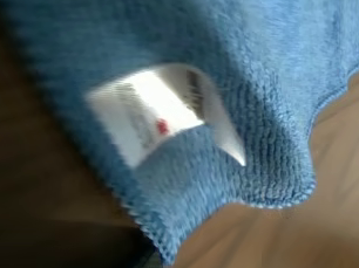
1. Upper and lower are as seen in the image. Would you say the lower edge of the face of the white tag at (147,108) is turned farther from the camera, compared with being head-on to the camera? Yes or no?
yes
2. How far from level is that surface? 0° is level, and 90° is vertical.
4 deg
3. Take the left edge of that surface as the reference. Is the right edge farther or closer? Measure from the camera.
farther
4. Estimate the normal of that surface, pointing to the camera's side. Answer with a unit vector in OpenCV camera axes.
[0.70, 0.17, -0.69]
